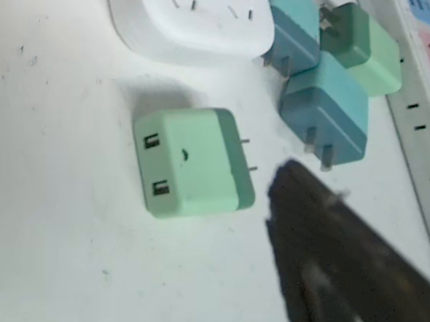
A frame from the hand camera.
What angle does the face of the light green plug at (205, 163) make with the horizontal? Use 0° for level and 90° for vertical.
4°.
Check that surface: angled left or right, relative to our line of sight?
Right.
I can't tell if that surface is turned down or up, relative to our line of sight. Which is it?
Up.
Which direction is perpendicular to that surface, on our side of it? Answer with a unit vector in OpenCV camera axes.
x=0.64, y=-0.18, z=-0.75
